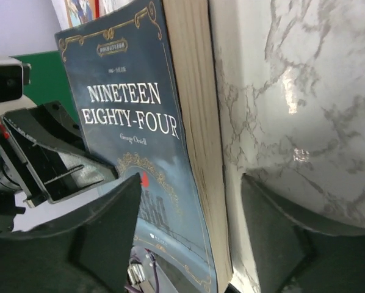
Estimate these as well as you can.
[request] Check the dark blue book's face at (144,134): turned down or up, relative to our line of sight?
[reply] Down
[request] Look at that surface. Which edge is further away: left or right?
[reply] Left
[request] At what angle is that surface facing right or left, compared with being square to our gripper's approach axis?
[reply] 42° left
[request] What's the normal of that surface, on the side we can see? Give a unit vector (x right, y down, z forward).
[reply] [-0.67, 0.36, -0.65]
